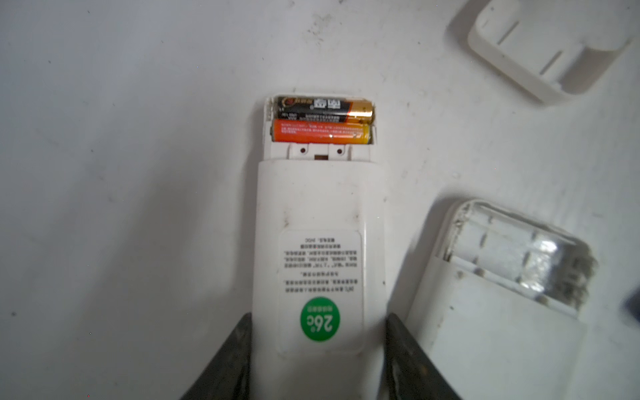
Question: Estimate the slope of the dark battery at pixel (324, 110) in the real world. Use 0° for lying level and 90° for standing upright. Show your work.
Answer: Ends: right (373, 112); left (275, 108)
Axis, left to right (right, down, forward): (1.00, 0.05, -0.04)
Up: (-0.15, -0.08, -0.99)
Result: 7 degrees

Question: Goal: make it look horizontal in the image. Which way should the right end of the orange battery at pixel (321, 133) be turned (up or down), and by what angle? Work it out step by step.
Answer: Ends: right (370, 136); left (273, 130)
Result: Turn it 3 degrees up

